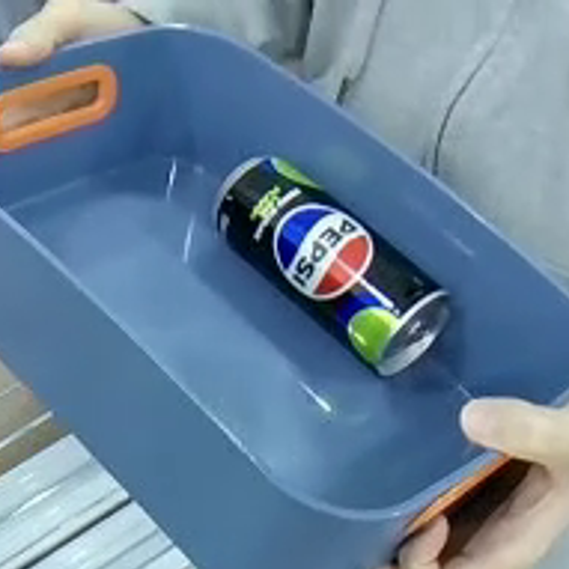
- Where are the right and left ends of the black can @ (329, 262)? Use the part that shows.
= (428, 347) and (226, 181)
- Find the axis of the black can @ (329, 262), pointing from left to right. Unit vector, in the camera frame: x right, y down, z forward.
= x=0.71, y=0.60, z=-0.37
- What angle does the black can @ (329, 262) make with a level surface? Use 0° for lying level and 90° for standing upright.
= 2 deg
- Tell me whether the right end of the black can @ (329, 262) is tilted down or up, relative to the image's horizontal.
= down
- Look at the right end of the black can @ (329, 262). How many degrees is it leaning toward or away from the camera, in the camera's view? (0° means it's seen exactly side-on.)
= toward the camera by 21 deg
